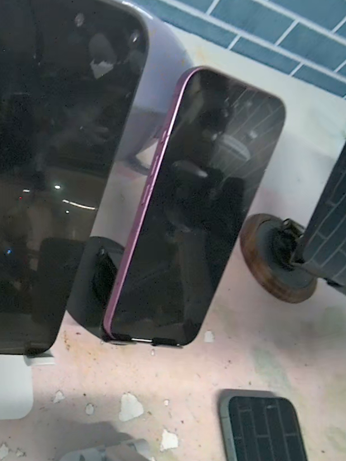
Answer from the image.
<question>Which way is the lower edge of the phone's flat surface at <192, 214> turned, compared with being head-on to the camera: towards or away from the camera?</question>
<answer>away from the camera</answer>
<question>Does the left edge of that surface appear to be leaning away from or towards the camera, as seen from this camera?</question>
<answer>towards the camera</answer>
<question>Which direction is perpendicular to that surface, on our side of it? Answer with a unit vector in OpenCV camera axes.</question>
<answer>(0.54, 0.27, -0.80)</answer>
